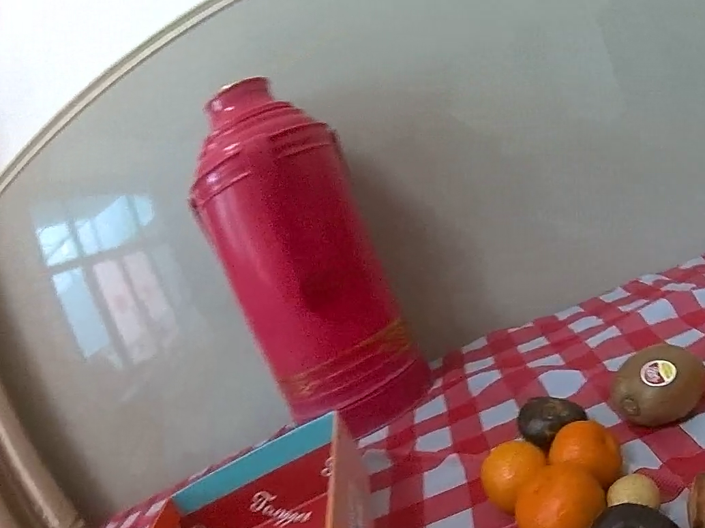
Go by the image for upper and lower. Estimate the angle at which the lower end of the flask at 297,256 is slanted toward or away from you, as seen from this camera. Away from me by 1 deg
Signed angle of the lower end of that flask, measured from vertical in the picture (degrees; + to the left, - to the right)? -21
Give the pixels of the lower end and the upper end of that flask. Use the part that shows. 373,429 and 239,80
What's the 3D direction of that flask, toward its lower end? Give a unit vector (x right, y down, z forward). x=0.38, y=0.92, z=0.07
